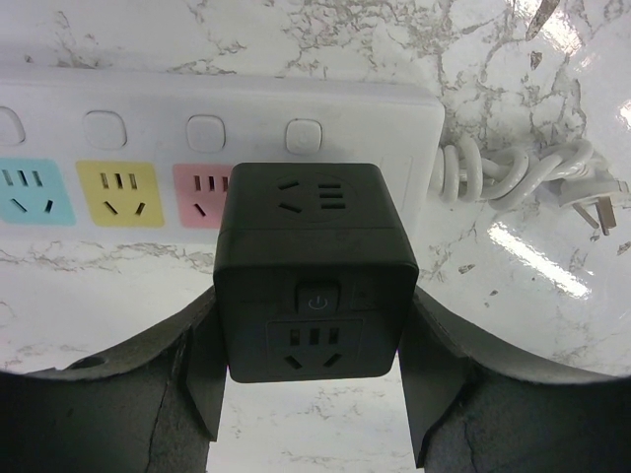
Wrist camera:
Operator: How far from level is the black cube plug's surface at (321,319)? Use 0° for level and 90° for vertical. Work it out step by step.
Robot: Normal (right, down, forward): (0.06, 0.58, -0.81)
Up: (0.04, 0.56, -0.83)
Result: 2°
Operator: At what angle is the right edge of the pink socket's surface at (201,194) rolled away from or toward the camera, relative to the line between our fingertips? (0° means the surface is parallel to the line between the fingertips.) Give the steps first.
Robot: Normal (right, down, forward): (0.04, 0.56, -0.82)
Line between the fingertips: (1.00, -0.01, -0.02)
Result: 3° away
